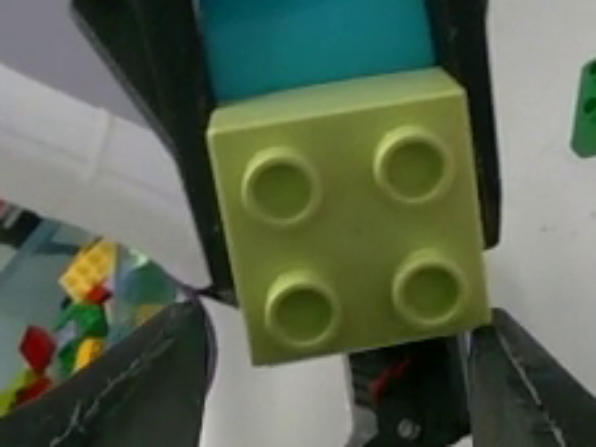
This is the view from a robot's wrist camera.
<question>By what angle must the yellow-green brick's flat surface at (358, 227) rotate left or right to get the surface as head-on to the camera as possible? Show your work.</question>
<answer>Normal (right, down, forward): [-0.06, 0.23, -0.97]
Result: 0 degrees.</answer>
